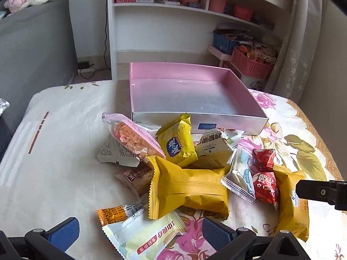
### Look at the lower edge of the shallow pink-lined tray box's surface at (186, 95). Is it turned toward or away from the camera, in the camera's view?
toward

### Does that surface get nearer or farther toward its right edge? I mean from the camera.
farther

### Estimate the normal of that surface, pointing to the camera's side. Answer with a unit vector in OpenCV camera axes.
x=0.14, y=-0.71, z=-0.69

